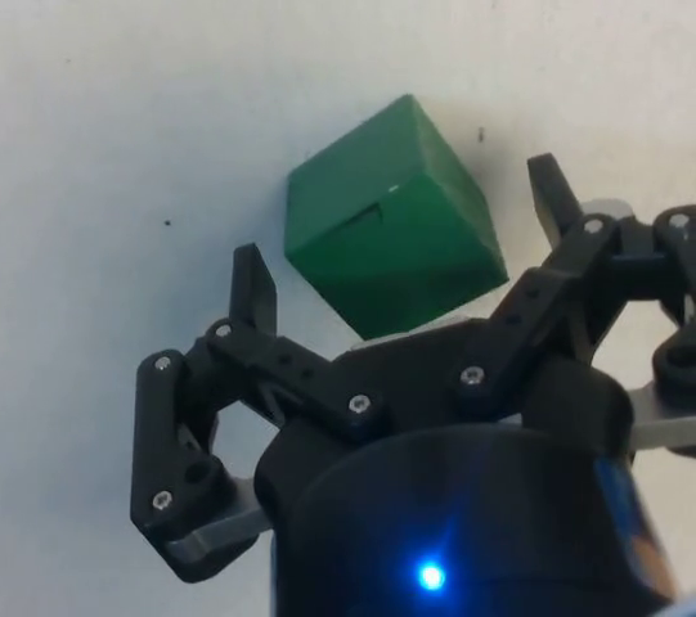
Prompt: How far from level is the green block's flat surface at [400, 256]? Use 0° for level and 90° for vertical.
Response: 1°.

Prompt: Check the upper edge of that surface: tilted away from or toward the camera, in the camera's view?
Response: Toward.

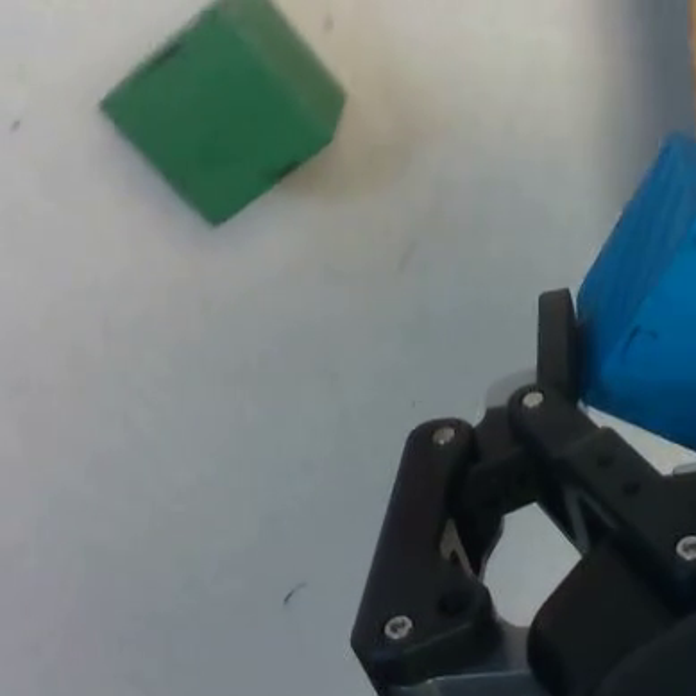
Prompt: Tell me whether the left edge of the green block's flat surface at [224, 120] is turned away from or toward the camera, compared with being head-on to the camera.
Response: Away.

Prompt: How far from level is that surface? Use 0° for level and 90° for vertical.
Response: 1°.

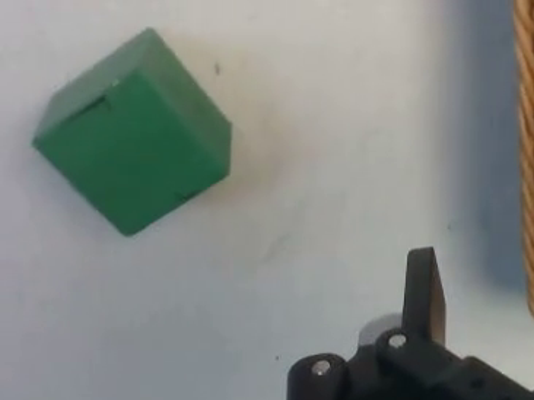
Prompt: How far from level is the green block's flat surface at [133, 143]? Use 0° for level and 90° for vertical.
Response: 1°.

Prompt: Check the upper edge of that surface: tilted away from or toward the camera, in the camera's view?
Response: Toward.

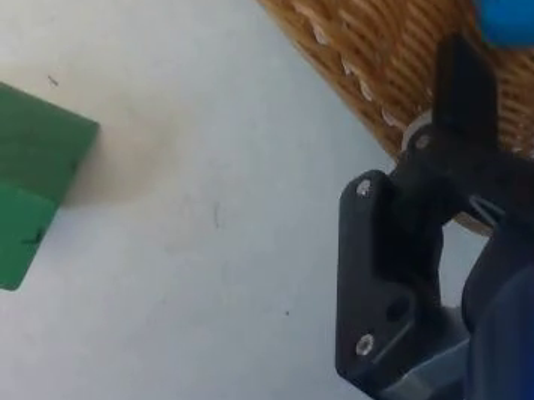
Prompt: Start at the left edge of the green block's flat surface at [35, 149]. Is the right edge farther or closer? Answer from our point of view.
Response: Farther.

